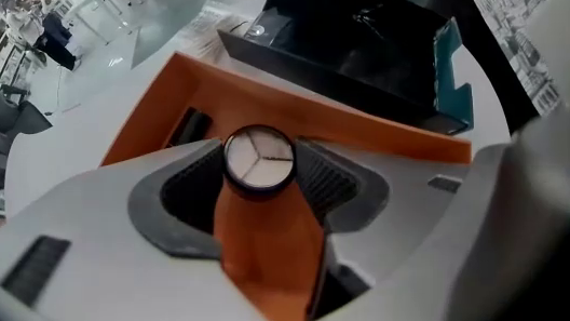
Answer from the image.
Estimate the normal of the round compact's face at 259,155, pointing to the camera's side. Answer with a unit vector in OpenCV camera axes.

x=0.19, y=-0.43, z=-0.88

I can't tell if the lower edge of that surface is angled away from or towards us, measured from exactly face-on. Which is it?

towards

